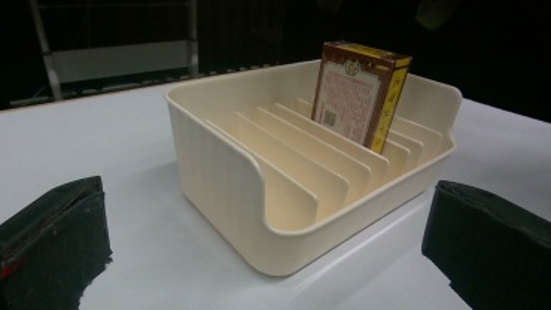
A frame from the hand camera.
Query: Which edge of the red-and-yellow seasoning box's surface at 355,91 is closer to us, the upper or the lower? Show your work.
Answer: Normal (right, down, forward): x=-0.69, y=0.27, z=-0.67
Result: upper
